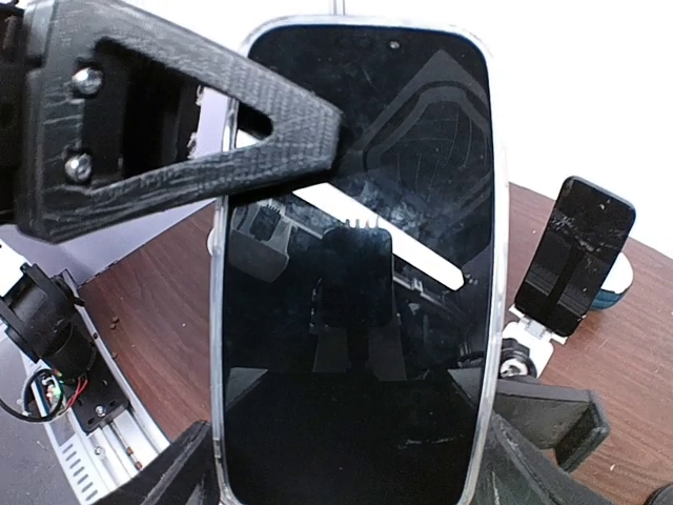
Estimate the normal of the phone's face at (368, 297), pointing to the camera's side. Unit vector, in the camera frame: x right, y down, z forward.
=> [-0.07, -0.04, -1.00]
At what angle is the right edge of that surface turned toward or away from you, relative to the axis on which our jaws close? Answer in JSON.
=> {"direction": "toward", "degrees": 3}
